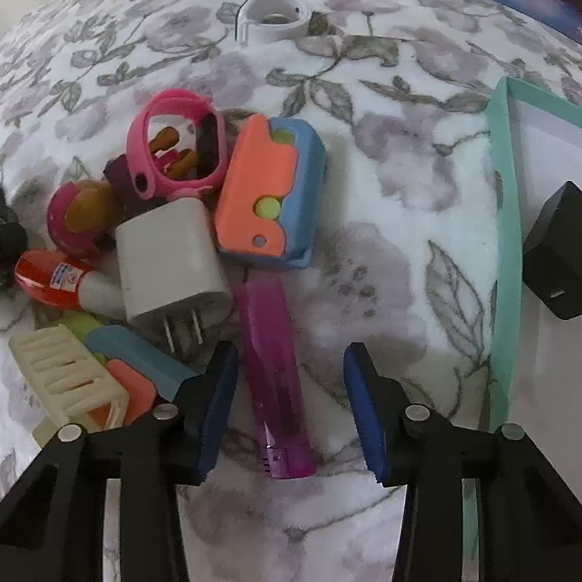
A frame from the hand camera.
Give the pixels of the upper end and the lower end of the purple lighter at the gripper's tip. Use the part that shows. <258, 278> and <291, 479>
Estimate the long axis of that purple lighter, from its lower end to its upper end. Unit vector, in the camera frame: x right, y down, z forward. [-0.16, -0.97, 0.19]
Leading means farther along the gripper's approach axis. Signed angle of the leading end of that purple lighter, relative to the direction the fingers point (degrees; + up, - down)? 59
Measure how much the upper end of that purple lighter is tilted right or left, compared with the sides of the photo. Left by 9 degrees.
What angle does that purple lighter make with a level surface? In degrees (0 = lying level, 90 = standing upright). 3 degrees.
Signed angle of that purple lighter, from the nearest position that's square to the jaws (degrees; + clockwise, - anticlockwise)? -11
